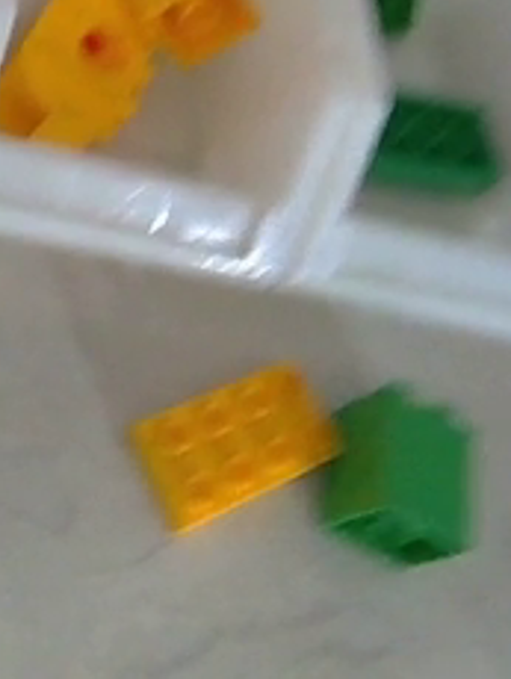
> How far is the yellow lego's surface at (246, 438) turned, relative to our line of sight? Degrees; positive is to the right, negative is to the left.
32
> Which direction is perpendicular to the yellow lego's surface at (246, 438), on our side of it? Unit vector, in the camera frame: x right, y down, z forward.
x=0.51, y=-0.36, z=-0.79
